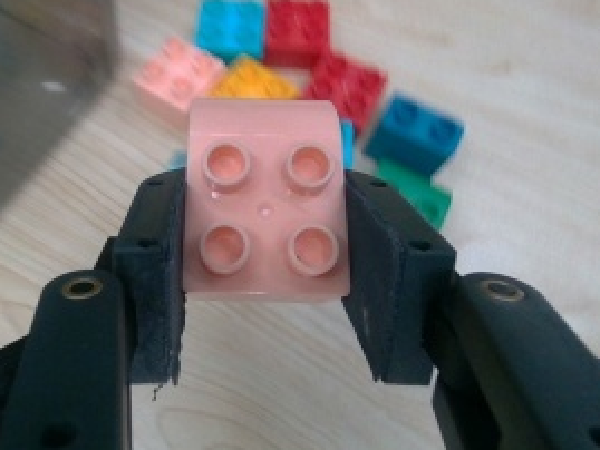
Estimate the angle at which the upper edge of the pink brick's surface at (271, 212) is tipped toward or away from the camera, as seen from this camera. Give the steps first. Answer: Normal (right, down, forward): (0.15, -0.11, -0.98)
Result: Away by 8°
